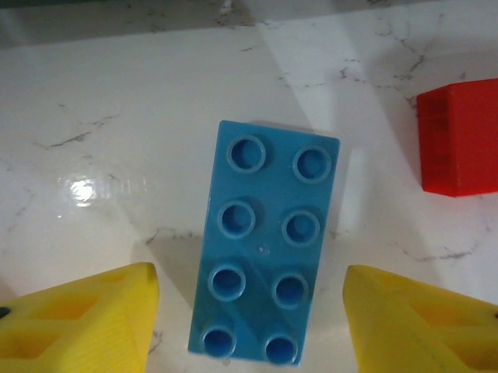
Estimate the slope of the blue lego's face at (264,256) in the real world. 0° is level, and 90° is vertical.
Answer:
1 deg.
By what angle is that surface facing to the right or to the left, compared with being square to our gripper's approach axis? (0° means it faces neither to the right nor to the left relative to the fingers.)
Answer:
3 deg to the right.
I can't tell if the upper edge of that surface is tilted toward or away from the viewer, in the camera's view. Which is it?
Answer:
Toward the viewer.
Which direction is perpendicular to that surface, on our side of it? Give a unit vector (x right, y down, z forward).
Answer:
[0.04, 0.11, -0.99]
